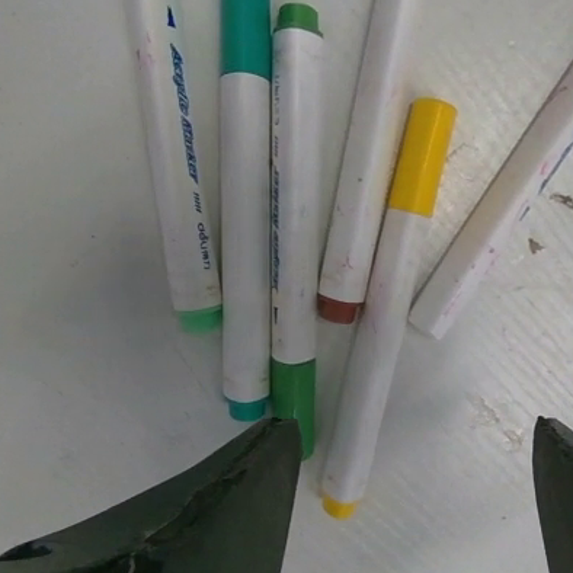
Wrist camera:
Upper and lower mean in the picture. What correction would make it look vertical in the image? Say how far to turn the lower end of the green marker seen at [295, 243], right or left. Turn it right by 1°.
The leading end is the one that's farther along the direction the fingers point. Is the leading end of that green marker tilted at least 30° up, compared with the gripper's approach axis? Yep.
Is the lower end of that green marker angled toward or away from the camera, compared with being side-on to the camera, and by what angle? Away by 6°.
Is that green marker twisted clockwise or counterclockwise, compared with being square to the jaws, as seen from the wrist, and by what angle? Clockwise by 4°.
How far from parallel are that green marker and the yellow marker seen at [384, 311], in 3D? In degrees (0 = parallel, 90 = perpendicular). 11°.
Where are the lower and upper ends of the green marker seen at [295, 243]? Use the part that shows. [292, 459] and [298, 4]
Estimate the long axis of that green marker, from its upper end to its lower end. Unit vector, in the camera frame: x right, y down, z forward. [-0.02, 0.99, 0.15]
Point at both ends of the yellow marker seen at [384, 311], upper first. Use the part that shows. [436, 99] and [335, 517]
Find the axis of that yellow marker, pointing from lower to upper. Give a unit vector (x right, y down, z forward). [0.20, -0.96, -0.20]
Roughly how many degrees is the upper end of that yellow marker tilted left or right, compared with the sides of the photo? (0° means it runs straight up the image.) Right by 14°.
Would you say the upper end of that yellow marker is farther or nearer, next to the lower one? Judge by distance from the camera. Nearer.
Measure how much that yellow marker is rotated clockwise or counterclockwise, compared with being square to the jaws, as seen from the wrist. Clockwise by 17°.
